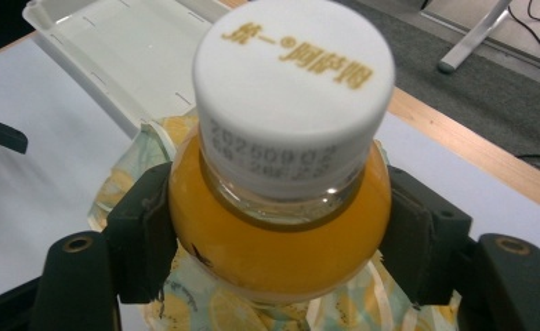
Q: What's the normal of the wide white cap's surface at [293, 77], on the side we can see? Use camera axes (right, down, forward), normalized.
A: x=0.05, y=-0.42, z=-0.91
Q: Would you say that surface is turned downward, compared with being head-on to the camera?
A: no
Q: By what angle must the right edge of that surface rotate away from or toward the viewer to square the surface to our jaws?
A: turn it away from the viewer by 2°
